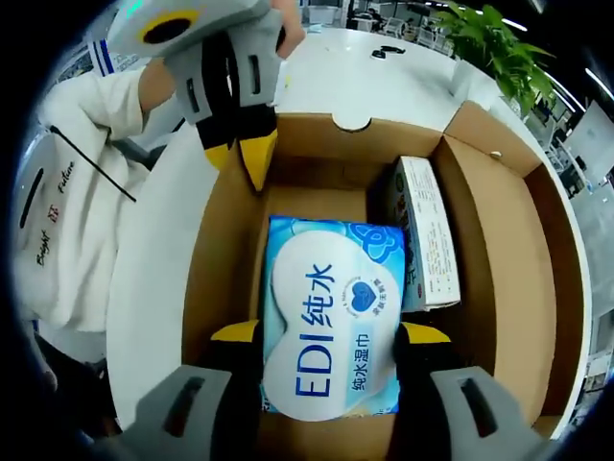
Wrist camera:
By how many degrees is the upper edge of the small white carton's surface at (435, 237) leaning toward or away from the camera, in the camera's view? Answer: Away from the camera by 27 degrees
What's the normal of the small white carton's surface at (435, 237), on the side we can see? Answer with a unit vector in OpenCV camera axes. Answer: (-0.07, -0.43, -0.90)
